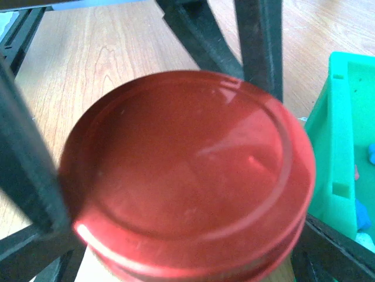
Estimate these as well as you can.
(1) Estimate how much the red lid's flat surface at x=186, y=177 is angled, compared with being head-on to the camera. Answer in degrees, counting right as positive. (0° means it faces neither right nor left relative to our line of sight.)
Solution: 0
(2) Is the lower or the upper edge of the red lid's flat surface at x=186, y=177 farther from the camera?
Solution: The upper edge
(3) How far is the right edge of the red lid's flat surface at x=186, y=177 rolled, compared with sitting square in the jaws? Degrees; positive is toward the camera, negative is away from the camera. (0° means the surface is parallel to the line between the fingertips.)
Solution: 0
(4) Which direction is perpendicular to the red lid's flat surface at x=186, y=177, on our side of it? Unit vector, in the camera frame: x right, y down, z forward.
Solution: x=0.00, y=-0.64, z=-0.77
